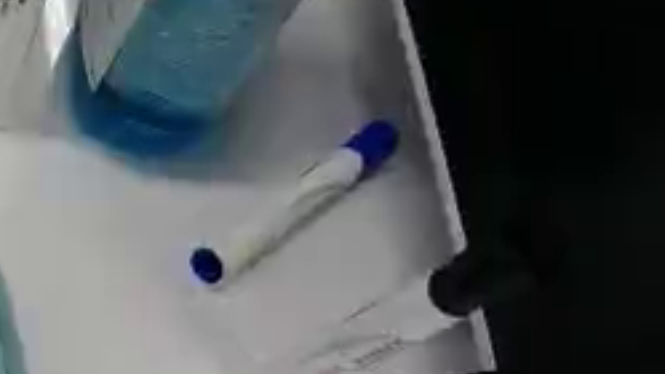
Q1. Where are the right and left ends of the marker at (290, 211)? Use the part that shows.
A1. (396, 129) and (200, 282)

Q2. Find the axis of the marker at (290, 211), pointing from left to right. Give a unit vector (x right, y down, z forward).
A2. (0.51, -0.41, 0.75)

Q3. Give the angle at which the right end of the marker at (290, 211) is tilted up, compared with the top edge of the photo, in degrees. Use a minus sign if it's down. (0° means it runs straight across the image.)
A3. 38

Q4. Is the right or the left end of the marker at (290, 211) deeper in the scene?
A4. right

